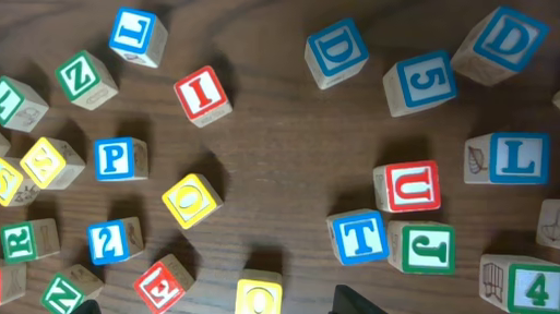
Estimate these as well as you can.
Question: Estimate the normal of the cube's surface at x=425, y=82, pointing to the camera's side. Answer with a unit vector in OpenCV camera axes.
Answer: [-0.02, -0.07, -1.00]

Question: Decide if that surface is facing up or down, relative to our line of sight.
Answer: Up

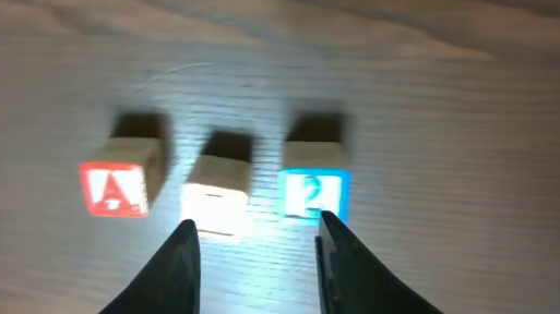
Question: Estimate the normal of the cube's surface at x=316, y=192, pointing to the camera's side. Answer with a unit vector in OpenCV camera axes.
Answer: [0.00, 0.44, -0.90]

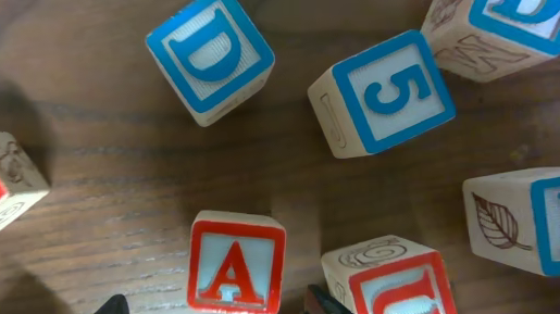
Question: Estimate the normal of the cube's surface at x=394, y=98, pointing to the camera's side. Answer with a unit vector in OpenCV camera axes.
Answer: [0.16, -0.05, -0.99]

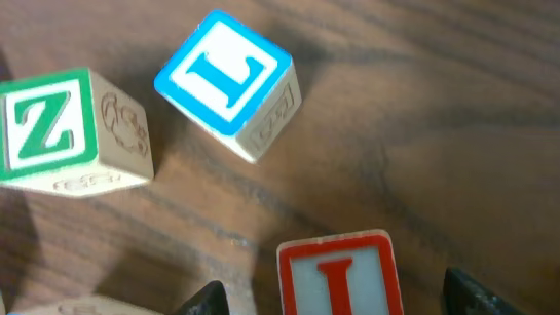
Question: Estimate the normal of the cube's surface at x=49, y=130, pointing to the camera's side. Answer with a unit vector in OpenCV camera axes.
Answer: [-0.12, -0.26, -0.96]

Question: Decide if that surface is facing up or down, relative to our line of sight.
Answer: Up

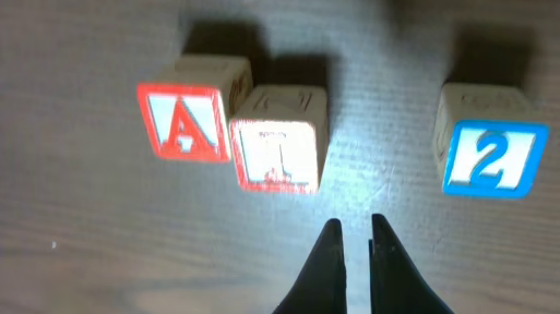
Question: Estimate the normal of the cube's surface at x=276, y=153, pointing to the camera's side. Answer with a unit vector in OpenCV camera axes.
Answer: [-0.24, 0.55, -0.80]

